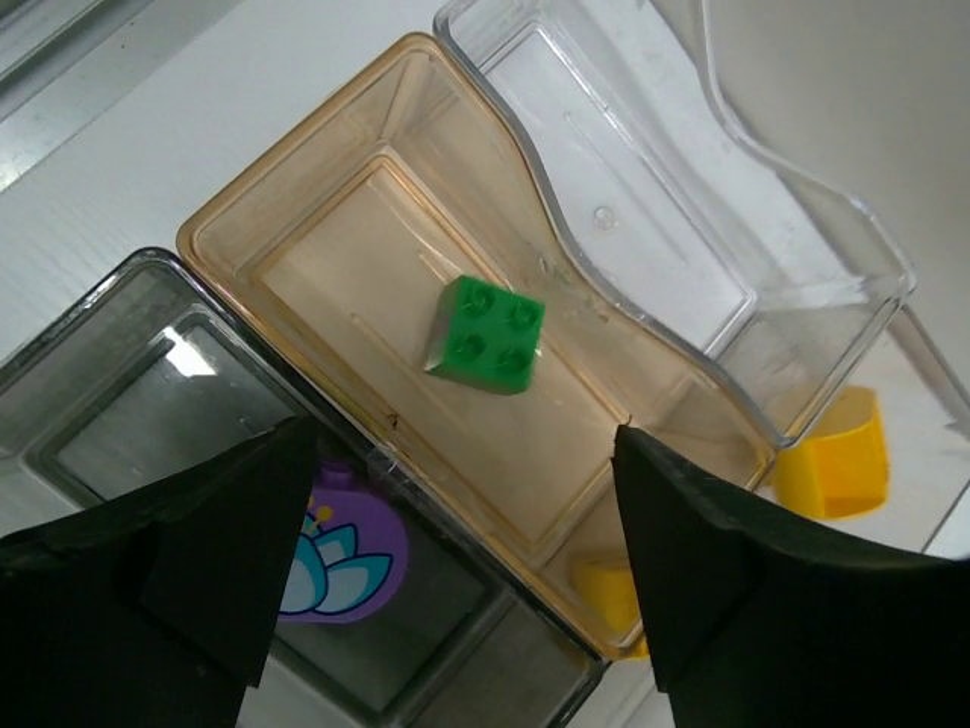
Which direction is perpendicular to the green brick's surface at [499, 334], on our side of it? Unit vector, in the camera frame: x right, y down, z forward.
x=0.25, y=-0.02, z=-0.97
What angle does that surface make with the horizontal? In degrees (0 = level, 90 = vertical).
3°
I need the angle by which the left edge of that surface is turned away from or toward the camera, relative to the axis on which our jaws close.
Toward the camera by 15°
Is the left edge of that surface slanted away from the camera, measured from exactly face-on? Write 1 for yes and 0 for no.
0
